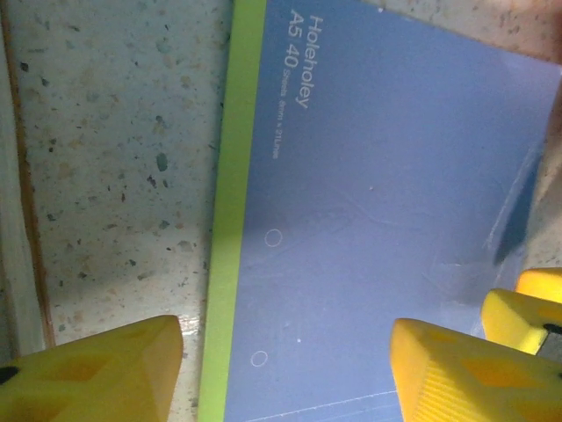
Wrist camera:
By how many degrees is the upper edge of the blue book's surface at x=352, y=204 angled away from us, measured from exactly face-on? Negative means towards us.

-13

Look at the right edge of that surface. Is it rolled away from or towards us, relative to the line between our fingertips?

away

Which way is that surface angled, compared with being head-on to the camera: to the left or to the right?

right

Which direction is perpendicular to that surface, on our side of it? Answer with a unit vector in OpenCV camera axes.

x=0.36, y=0.21, z=-0.91

